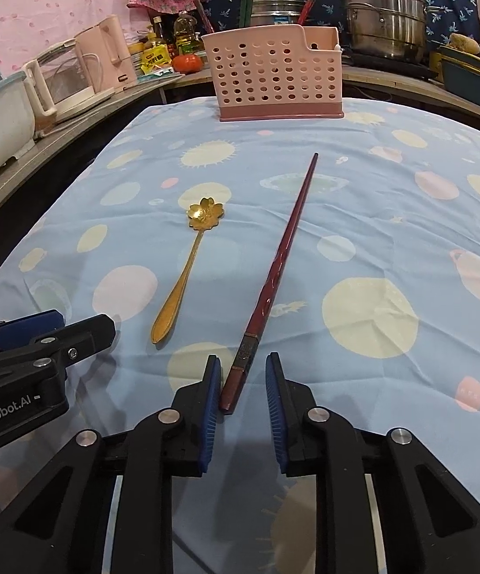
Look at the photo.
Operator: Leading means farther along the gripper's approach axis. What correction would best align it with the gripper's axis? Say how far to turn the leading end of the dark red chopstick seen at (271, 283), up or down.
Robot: Turn it down by 42 degrees.
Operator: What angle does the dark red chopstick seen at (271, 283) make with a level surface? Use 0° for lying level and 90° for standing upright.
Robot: 1 degree.
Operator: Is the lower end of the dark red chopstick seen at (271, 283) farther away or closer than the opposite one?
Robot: Closer.
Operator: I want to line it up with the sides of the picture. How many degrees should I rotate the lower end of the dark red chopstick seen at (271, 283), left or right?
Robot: Turn it right by 20 degrees.
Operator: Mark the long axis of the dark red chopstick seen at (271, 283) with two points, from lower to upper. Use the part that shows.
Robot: (222, 412) and (316, 153)
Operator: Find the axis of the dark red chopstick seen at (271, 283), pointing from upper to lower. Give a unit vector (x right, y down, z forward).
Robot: [-0.34, 0.77, -0.54]
